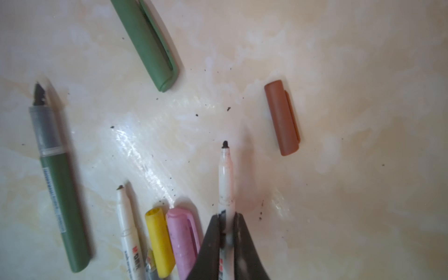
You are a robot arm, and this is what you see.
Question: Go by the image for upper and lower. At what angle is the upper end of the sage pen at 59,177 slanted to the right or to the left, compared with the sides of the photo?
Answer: 13° to the left

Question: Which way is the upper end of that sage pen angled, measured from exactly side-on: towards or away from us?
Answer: towards us

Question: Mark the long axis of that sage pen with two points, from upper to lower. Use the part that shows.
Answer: 37,83 and 81,270

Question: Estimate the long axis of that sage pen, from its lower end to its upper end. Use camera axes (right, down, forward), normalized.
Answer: (-0.15, -0.98, -0.13)

